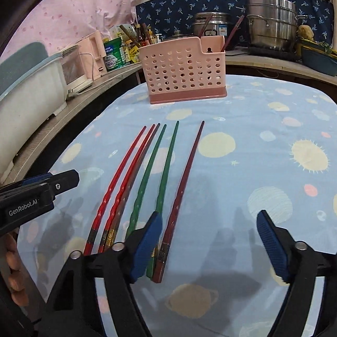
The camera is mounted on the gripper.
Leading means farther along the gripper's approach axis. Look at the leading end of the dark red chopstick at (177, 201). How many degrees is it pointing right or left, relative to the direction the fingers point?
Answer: 10 degrees right
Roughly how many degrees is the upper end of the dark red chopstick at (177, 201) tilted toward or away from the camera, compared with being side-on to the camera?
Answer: 37 degrees away from the camera
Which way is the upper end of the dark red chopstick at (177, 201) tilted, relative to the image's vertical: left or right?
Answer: right
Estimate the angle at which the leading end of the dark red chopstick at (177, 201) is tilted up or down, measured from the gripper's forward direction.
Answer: 35 degrees up
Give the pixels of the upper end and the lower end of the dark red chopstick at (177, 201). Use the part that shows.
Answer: (203, 120) and (156, 282)
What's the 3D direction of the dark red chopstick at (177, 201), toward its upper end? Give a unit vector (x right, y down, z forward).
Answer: [0.31, -0.74, 0.60]
